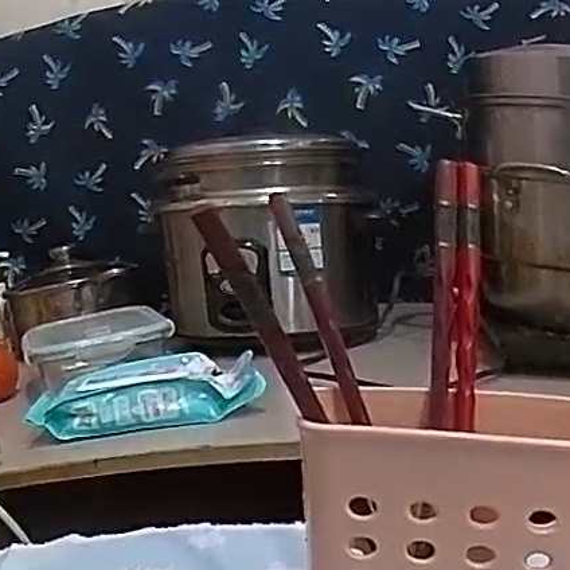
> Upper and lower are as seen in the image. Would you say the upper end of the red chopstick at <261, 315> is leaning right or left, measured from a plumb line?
Left
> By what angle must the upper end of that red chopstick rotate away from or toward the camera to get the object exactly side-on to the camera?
Turn it away from the camera by 21°
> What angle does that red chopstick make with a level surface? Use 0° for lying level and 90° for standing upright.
66°
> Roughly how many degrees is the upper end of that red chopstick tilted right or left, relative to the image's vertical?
Left by 29°
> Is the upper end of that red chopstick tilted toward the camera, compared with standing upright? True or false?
True
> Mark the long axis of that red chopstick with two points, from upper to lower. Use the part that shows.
<201, 210> and <318, 424>
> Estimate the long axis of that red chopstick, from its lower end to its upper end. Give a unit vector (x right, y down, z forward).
[-0.40, -0.85, -0.33]
